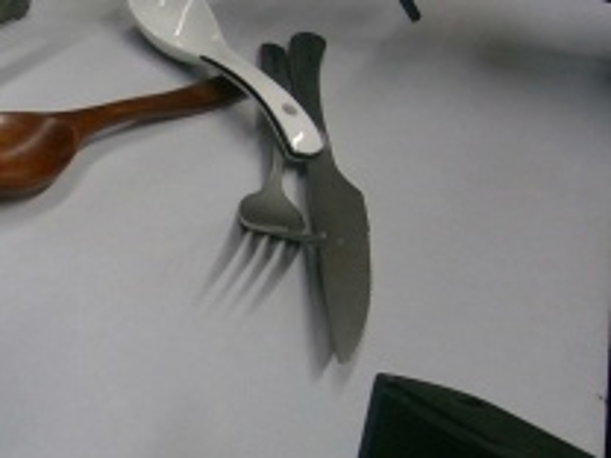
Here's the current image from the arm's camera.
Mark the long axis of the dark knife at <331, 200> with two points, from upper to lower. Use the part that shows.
<298, 34> and <361, 358>
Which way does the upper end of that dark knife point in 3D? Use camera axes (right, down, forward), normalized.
[-0.10, -0.60, 0.79]
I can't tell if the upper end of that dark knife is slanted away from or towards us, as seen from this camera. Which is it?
away
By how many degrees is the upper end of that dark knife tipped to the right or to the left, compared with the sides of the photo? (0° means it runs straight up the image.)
left by 11 degrees
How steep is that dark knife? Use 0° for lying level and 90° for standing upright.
1 degree
